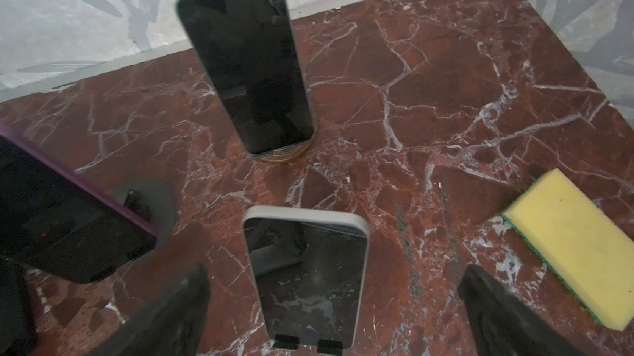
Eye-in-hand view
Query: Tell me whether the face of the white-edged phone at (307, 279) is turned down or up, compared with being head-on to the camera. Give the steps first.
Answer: Normal (right, down, forward): (-0.13, 0.66, -0.74)
Result: down
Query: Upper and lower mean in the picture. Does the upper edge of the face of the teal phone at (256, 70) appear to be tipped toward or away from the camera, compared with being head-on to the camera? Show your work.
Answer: Normal (right, down, forward): (0.22, 0.77, -0.60)
Result: toward
